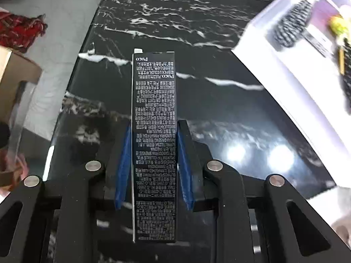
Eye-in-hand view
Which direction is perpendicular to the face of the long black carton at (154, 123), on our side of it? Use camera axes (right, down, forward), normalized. x=0.06, y=0.03, z=-1.00
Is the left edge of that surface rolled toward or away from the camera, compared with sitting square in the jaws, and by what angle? 3° away
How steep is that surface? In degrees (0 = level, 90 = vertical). 7°
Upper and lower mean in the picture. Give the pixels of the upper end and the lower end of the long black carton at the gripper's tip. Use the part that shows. (155, 51) and (153, 243)
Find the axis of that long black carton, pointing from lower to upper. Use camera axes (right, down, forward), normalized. x=0.00, y=-1.00, z=-0.05
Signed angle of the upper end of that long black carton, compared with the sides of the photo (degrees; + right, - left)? 0
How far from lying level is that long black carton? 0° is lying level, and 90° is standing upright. 7°
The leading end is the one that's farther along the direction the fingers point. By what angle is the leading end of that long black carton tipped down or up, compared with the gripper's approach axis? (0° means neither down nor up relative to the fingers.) 61° up
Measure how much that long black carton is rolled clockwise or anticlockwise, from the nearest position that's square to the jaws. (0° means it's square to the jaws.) 0°
